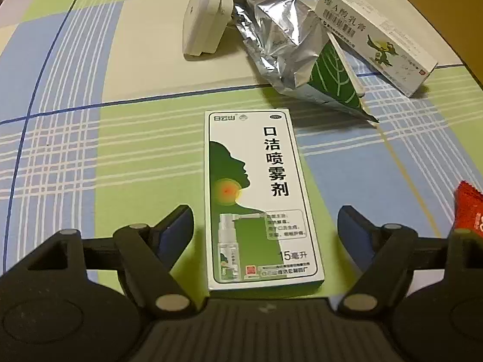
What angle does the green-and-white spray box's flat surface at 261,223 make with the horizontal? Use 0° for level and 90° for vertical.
1 deg.

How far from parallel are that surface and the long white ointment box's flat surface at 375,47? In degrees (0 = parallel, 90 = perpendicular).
89 deg.

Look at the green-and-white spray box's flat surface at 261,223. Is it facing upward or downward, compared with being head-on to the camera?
Upward.

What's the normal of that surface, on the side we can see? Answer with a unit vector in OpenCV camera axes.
[0.01, -0.48, -0.88]

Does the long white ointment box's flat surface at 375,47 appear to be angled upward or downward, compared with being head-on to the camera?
Downward.

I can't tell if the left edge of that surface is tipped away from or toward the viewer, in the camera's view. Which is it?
Away from the viewer.

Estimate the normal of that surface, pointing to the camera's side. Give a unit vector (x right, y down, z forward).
[-0.72, 0.59, -0.35]

